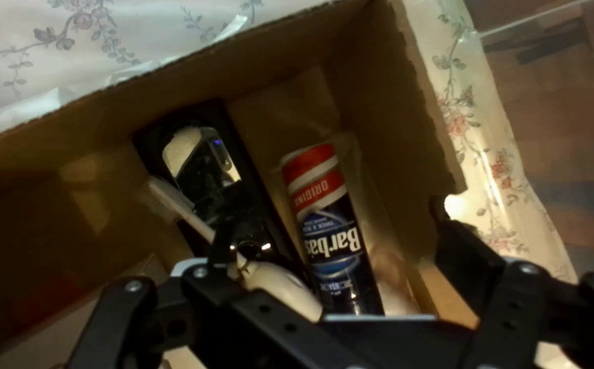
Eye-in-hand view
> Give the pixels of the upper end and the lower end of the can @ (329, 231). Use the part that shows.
(306, 147) and (353, 320)
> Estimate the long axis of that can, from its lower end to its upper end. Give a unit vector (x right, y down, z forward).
[-0.26, -0.96, 0.05]
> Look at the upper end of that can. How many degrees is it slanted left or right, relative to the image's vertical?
left by 15°
